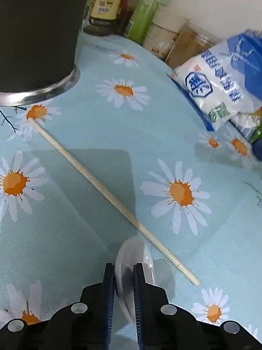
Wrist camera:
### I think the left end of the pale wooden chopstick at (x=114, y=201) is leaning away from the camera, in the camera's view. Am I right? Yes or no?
Yes

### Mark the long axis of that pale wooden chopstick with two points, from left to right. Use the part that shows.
(x=29, y=118) and (x=198, y=285)

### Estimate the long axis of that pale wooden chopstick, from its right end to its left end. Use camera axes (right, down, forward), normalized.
x=-0.71, y=-0.68, z=0.17

